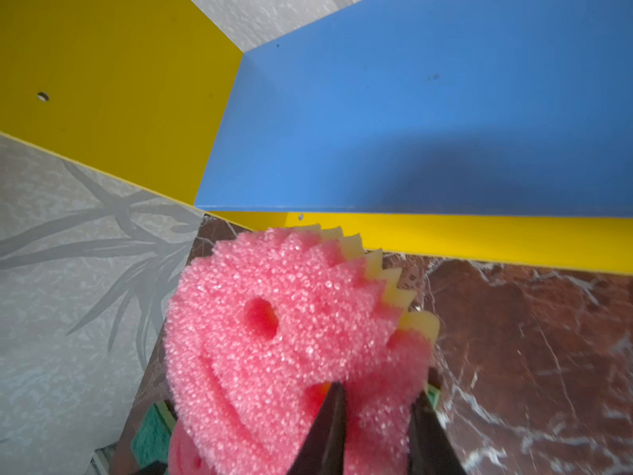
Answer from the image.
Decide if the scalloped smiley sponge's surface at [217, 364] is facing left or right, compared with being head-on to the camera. Left.
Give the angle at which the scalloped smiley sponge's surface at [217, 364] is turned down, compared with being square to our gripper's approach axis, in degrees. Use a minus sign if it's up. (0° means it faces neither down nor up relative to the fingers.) -28
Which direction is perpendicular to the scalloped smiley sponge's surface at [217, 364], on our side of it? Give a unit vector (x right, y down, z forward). [-0.52, -0.02, -0.85]
